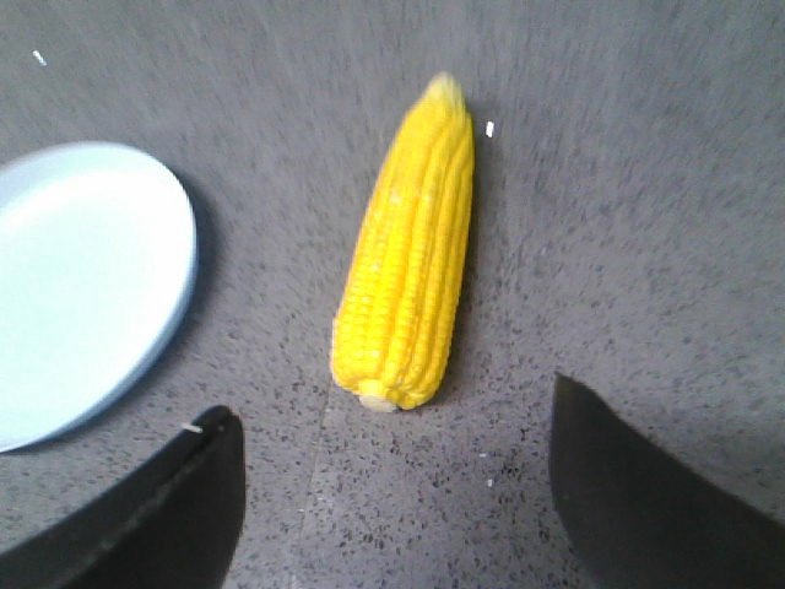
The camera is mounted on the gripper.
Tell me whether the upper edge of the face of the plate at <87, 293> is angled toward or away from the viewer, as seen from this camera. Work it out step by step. Normal (right, down, forward): (-0.22, -0.46, -0.86)
Result: Away from the viewer.
